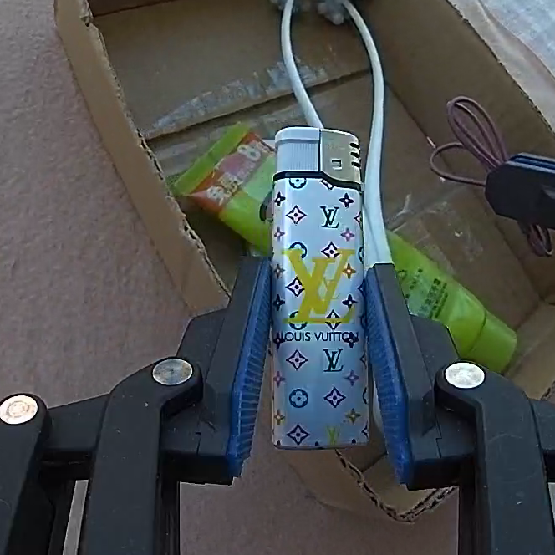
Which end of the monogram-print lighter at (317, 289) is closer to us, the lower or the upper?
Lower
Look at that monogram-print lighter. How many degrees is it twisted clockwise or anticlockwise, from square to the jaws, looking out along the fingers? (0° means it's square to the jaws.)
2 degrees anticlockwise
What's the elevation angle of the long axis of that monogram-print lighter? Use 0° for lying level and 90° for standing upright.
6 degrees
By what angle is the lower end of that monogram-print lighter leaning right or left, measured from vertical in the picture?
1 degree right
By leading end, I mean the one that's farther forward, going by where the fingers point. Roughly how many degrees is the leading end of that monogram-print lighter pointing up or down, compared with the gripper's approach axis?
48 degrees up
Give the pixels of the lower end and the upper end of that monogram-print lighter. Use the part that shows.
(321, 449) and (313, 128)
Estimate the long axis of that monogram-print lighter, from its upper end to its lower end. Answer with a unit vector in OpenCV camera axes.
[0.00, 0.98, -0.19]
